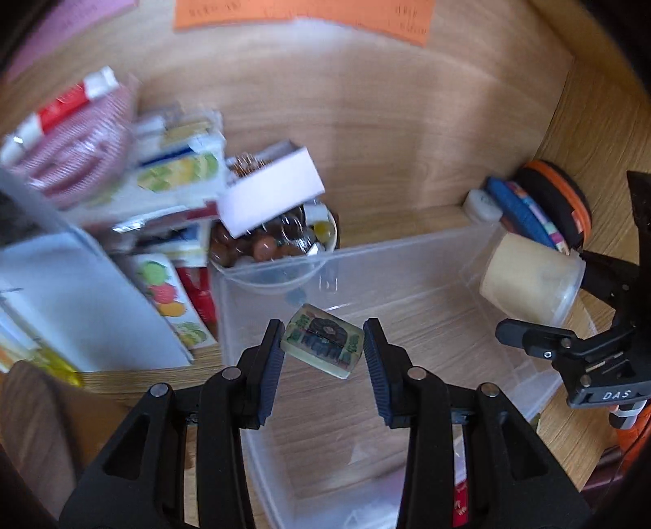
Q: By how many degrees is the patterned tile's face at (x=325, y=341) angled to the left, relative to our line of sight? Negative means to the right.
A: -15
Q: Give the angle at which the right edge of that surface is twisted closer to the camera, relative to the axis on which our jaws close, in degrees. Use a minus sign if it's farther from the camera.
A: -12
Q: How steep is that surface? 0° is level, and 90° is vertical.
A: 10 degrees
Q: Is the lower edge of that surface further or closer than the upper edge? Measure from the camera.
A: Closer
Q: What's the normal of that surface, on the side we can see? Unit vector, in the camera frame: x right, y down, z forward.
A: x=0.23, y=-0.69, z=-0.69
